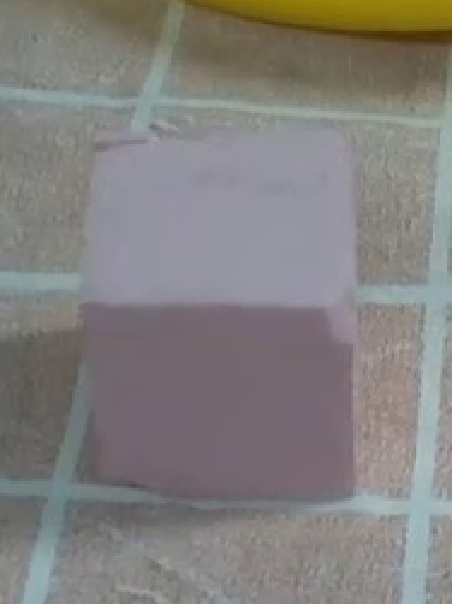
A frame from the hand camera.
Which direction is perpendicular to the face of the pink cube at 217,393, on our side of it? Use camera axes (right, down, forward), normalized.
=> [-0.07, 0.67, -0.74]
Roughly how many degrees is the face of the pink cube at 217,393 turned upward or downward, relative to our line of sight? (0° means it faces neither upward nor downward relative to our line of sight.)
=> 44 degrees down.
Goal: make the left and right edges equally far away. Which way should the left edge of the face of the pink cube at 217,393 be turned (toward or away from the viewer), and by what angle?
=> Turn it 6 degrees toward the viewer.
